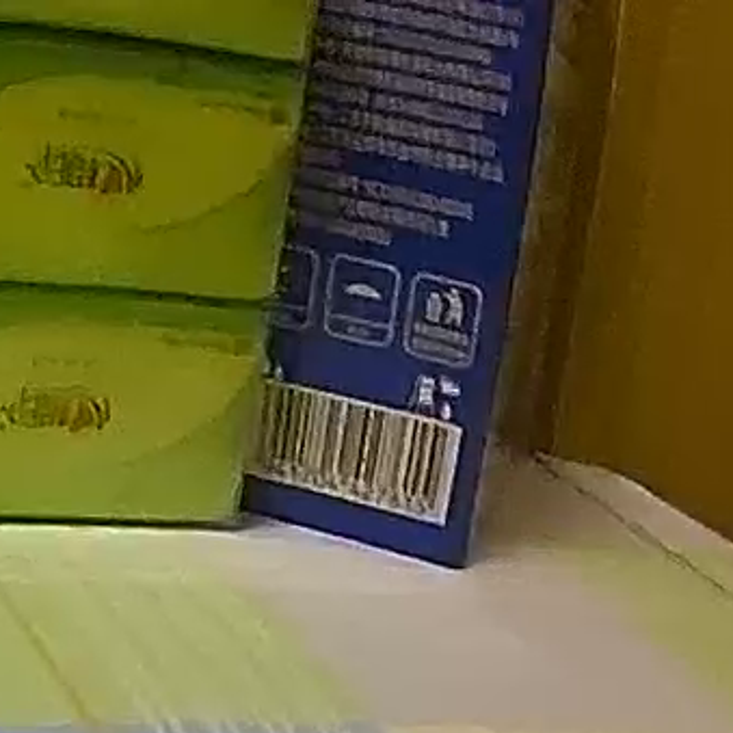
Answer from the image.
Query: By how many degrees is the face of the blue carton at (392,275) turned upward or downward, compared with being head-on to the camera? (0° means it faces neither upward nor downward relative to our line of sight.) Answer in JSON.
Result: {"direction": "down", "degrees": 5}
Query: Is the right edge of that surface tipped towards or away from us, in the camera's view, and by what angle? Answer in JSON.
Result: {"direction": "towards", "degrees": 7}
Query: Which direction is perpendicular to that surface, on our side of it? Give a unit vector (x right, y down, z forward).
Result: x=-0.14, y=0.14, z=-0.98
